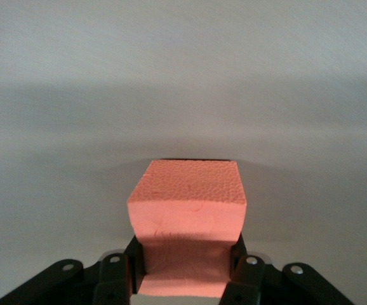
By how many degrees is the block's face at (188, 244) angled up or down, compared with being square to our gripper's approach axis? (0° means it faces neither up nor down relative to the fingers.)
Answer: down by 13°
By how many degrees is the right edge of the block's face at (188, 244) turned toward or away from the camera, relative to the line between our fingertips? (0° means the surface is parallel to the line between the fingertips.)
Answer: 0°
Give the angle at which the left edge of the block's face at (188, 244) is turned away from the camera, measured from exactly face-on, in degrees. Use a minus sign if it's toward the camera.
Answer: 4
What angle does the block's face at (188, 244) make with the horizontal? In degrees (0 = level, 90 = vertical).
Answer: 3°
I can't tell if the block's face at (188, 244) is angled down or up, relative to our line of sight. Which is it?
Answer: down
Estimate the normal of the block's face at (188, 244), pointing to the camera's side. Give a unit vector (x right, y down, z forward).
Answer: x=-0.09, y=0.31, z=-0.95
